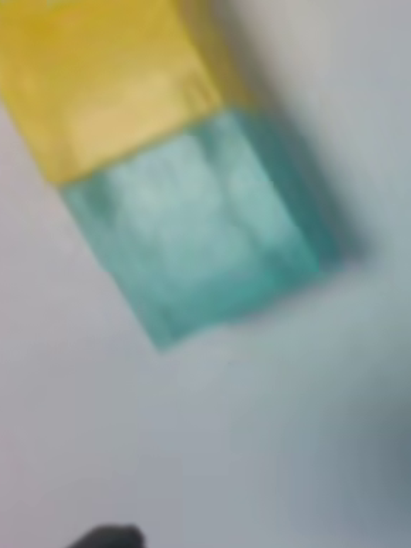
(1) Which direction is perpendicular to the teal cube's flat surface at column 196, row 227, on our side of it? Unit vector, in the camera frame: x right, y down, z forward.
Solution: x=-0.18, y=0.20, z=-0.96
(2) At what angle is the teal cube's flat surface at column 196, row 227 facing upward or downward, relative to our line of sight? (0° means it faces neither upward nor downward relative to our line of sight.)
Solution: 9° down
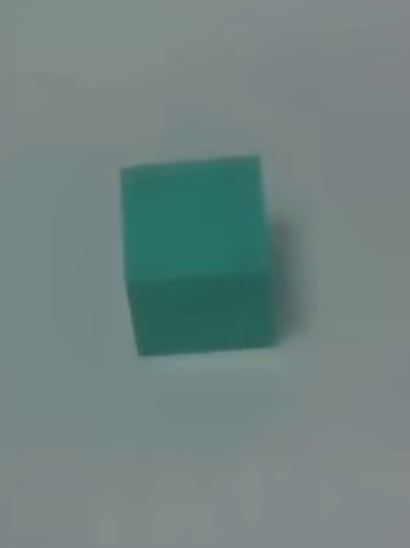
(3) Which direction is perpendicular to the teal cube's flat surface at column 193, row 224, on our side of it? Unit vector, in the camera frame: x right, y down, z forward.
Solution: x=-0.07, y=-0.54, z=-0.84
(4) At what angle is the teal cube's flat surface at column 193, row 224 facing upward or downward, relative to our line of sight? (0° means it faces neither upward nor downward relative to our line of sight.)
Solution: 35° up
